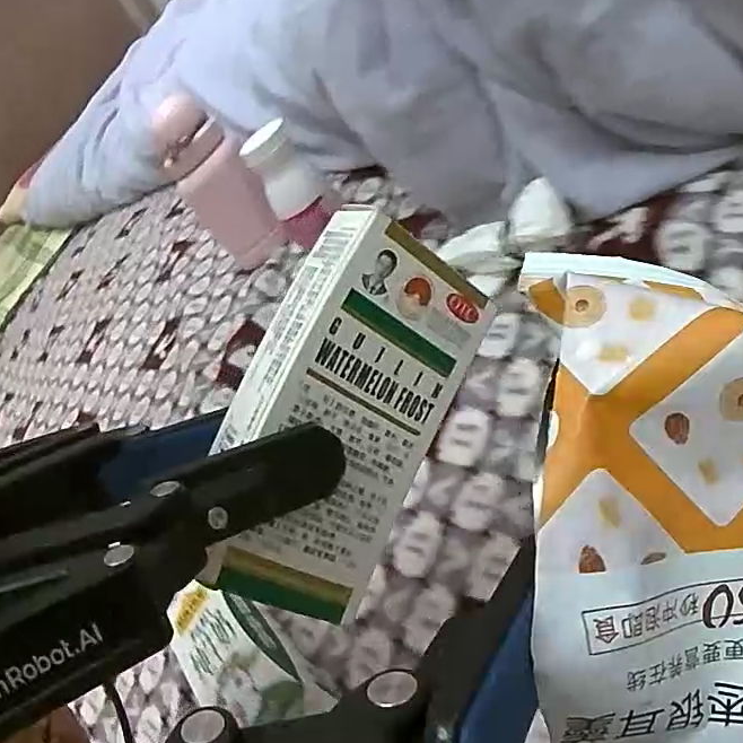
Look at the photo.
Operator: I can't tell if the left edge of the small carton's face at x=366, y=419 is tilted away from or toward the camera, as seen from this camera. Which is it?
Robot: Toward the camera
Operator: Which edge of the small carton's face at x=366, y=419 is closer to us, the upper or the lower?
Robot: The upper edge
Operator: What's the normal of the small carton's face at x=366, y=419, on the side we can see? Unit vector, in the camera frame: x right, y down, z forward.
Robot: (0.48, 0.16, -0.86)
